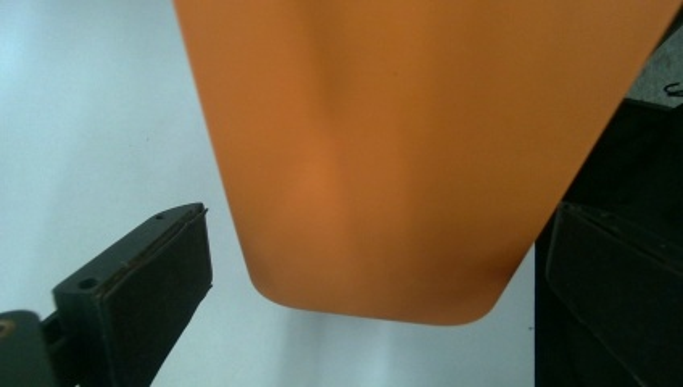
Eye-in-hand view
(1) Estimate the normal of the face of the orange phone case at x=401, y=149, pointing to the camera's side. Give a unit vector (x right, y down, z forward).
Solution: [-0.12, 0.68, -0.73]
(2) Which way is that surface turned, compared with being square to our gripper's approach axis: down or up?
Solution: Down
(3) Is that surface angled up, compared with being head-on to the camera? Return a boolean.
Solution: False
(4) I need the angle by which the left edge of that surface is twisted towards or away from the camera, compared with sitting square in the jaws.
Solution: Away by 7°
